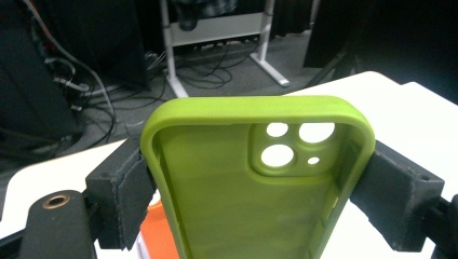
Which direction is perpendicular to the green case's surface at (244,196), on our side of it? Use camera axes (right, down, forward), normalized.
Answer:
(0.04, 0.51, -0.86)
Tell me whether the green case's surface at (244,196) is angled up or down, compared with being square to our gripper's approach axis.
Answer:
down
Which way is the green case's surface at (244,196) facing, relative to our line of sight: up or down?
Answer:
down
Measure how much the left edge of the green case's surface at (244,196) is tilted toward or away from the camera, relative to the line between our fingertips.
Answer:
toward by 2°
